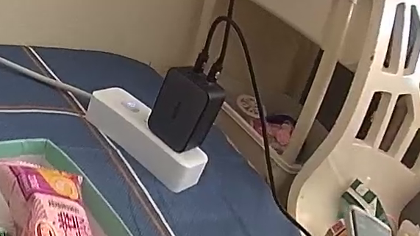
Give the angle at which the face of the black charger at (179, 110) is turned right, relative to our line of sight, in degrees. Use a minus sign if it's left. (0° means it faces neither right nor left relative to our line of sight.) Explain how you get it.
Normal (right, down, forward): [-0.39, 0.17, -0.90]
Result: -27

